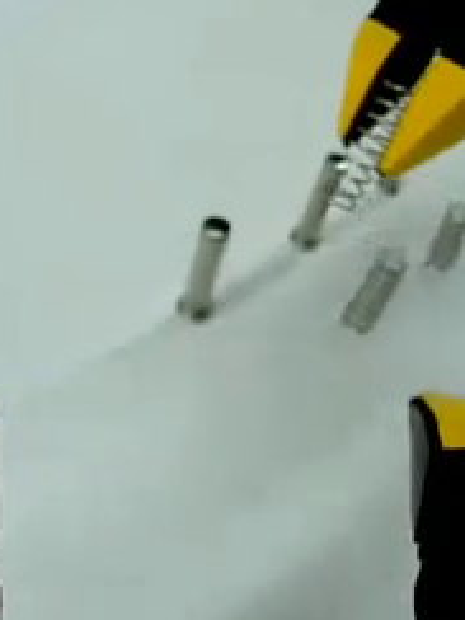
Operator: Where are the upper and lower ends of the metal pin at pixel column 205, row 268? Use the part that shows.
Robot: column 218, row 216 and column 191, row 320
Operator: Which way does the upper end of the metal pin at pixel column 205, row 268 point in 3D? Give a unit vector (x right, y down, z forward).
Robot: (0.20, -0.58, -0.79)
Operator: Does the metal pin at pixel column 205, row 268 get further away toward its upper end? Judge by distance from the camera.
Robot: nope
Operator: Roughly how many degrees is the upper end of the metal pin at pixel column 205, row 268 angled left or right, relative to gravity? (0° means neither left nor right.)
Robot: left by 1°
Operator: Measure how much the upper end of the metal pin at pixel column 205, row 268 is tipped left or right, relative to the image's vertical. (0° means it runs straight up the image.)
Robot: right by 15°
